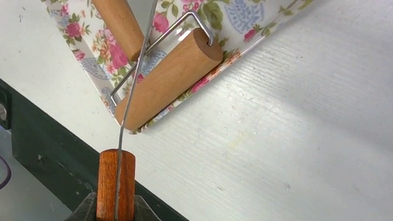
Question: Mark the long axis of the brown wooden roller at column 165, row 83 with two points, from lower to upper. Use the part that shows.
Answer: column 125, row 127 and column 211, row 36

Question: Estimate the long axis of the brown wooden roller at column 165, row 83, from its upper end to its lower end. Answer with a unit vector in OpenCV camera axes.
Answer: x=-0.64, y=0.54, z=0.54

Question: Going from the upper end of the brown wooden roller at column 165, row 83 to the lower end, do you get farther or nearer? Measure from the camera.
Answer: Farther

